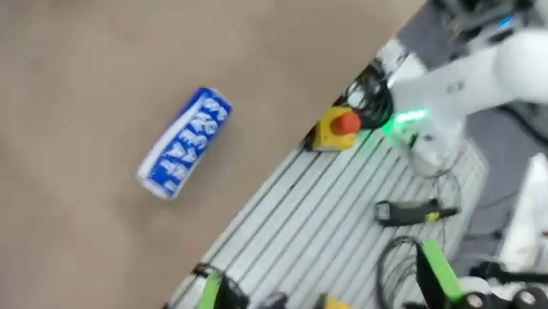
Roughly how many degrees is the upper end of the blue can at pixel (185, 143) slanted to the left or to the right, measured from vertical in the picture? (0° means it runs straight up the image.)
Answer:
Right by 35°.
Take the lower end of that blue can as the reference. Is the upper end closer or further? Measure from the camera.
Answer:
Further.
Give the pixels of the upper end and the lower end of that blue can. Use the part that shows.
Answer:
(220, 94) and (152, 193)
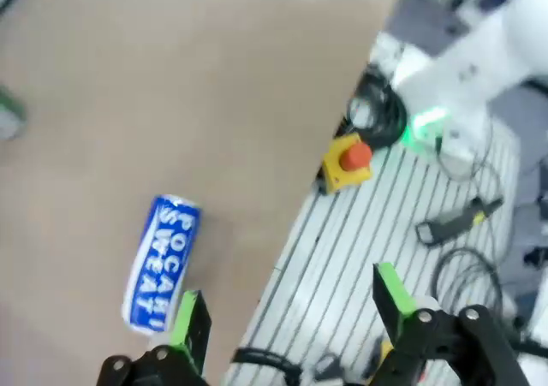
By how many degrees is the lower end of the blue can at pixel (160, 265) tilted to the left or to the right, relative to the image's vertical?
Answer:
Left by 16°.
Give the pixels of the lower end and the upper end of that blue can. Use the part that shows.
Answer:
(143, 333) and (181, 198)
